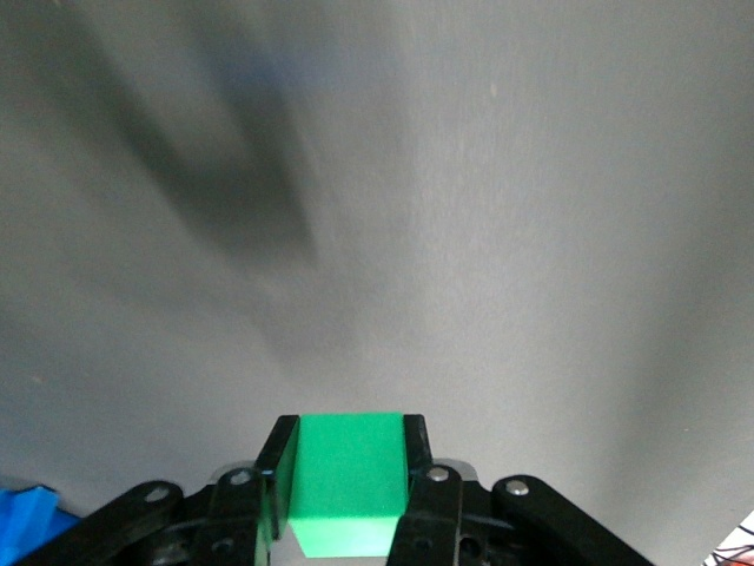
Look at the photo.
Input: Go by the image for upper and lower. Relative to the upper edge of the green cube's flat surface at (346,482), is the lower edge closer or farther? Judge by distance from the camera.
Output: closer
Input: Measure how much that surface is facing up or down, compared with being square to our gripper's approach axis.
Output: up by 42°
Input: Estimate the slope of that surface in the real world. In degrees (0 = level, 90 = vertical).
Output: 80°
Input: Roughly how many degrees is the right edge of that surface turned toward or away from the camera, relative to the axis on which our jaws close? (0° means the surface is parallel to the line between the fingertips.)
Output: away by 2°
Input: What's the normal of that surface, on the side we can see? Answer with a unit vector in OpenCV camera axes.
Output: x=0.01, y=-0.61, z=-0.80
